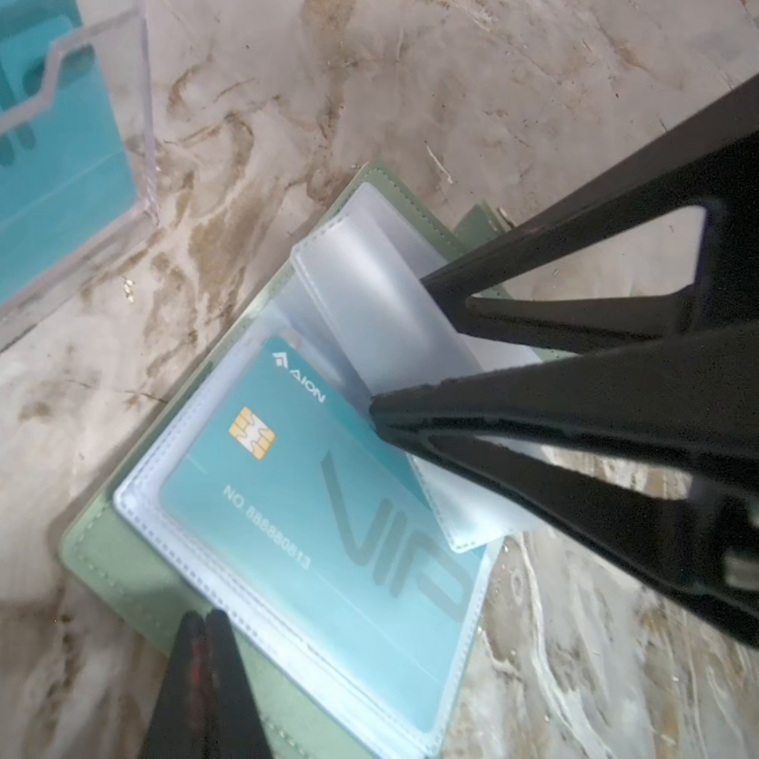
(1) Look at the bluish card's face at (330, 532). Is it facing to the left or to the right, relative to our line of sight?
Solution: Right.
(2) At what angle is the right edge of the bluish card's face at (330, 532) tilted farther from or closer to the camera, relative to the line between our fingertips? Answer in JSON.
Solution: {"direction": "farther", "degrees": 19}
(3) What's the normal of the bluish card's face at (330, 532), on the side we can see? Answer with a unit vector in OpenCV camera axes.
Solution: [0.66, -0.28, -0.70]
